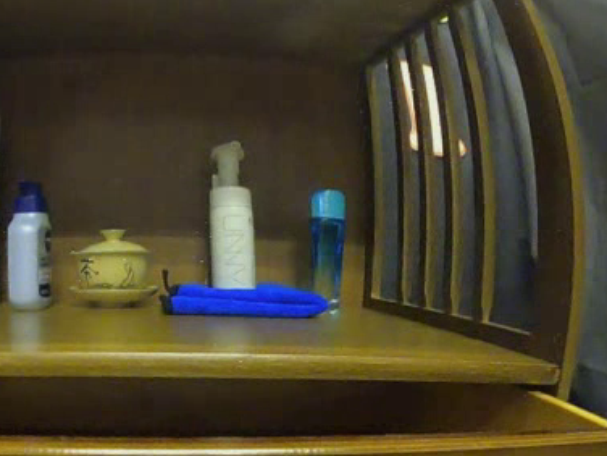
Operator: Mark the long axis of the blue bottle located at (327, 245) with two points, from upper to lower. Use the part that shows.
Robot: (328, 189) and (324, 302)
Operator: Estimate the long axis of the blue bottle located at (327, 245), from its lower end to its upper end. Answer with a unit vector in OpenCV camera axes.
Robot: x=0.03, y=-0.99, z=-0.10
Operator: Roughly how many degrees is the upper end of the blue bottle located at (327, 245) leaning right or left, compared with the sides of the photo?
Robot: 2 degrees right.
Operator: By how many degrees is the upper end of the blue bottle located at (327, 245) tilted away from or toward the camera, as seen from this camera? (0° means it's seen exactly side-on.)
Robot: 8 degrees toward.
